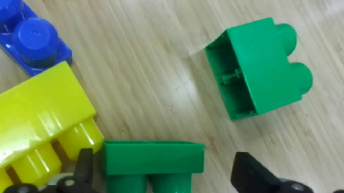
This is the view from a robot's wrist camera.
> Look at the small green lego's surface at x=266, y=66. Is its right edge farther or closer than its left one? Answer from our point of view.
farther
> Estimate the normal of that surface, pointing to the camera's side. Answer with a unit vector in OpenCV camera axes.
x=0.35, y=-0.19, z=-0.92
